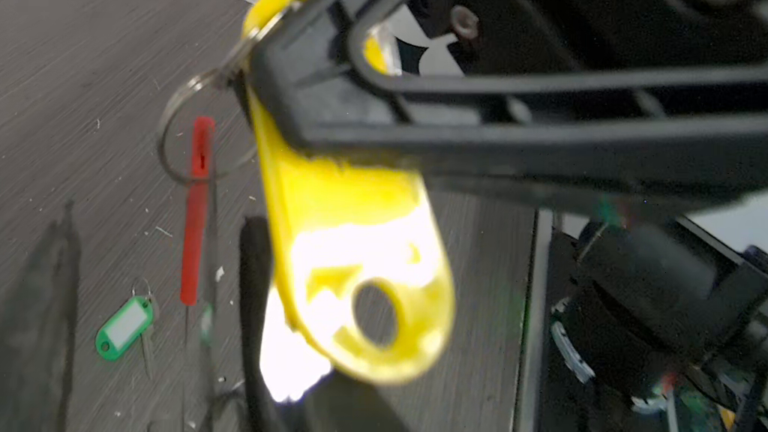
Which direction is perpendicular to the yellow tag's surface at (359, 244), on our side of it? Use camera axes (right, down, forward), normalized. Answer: [0.39, -0.20, -0.90]
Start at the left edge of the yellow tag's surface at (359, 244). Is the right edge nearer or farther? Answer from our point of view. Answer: farther
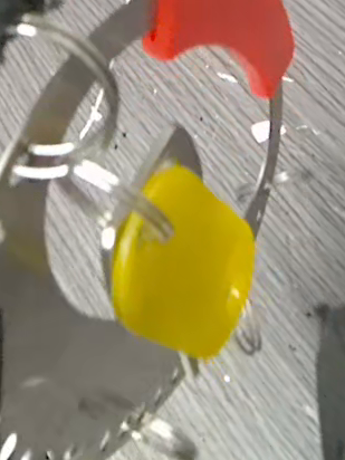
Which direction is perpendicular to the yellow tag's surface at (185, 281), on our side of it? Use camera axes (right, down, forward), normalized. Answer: [0.62, 0.34, -0.71]
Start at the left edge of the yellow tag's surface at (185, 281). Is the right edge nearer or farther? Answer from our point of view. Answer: farther
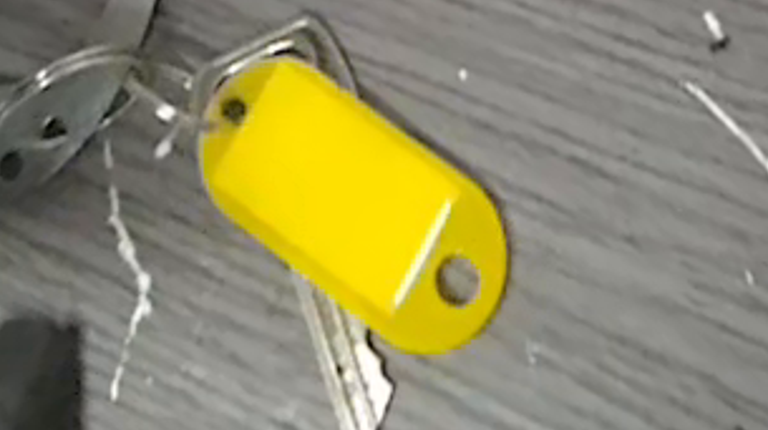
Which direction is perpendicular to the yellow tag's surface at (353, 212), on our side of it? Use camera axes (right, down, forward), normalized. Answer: [-0.21, -0.08, -0.97]
